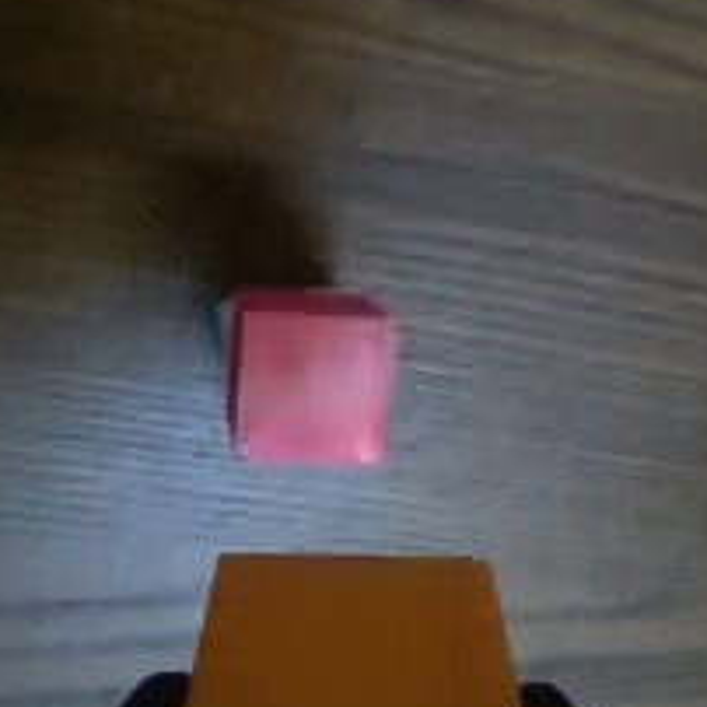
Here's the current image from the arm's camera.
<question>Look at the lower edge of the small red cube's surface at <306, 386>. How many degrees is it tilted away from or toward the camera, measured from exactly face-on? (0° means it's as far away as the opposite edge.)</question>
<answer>away from the camera by 18 deg</answer>
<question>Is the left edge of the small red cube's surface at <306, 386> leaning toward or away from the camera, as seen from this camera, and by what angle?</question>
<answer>toward the camera by 6 deg</answer>
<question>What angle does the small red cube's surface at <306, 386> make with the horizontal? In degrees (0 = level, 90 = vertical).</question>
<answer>6 deg</answer>
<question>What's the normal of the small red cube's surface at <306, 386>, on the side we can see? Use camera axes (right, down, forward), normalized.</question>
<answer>(0.13, 0.29, -0.95)</answer>
